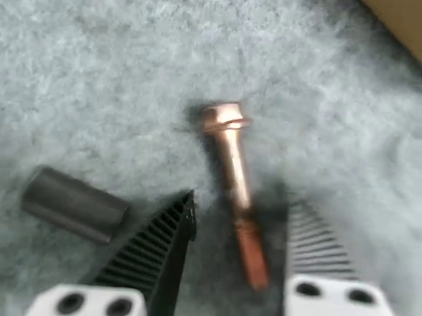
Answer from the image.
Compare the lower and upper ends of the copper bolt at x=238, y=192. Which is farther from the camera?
Lower.
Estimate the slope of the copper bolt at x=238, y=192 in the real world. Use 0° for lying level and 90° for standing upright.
5 degrees.
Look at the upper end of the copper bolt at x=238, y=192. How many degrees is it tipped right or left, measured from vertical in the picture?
12 degrees left.
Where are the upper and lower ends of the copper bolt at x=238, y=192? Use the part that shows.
x=219, y=103 and x=259, y=289
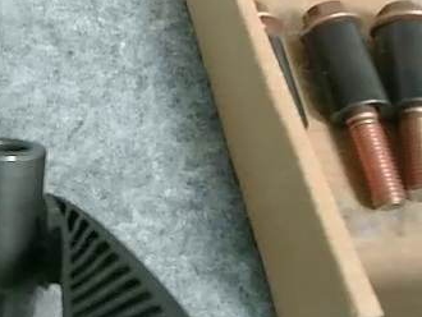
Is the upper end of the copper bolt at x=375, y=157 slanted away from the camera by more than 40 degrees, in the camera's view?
No.
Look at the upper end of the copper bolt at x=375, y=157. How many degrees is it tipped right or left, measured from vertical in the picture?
19 degrees left.
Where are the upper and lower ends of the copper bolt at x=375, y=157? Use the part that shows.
x=358, y=107 and x=393, y=208
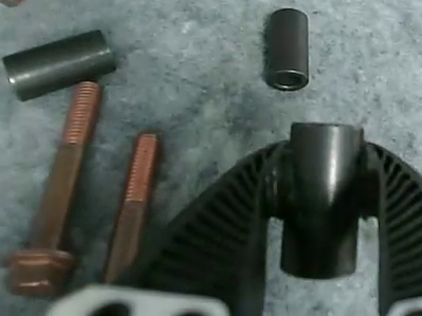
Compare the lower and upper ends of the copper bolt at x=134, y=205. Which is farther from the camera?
Upper.
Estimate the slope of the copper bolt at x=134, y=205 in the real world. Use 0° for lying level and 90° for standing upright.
3 degrees.
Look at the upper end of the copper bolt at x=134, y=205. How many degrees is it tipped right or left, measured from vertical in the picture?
13 degrees right.
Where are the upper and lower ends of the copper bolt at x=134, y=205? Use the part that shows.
x=150, y=133 and x=116, y=283
